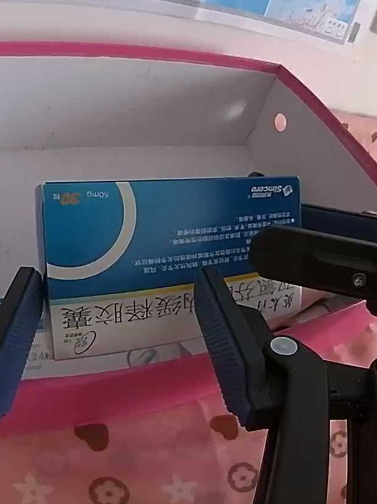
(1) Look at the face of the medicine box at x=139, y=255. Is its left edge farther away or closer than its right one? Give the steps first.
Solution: Normal (right, down, forward): [0.45, 0.11, -0.89]
Result: closer
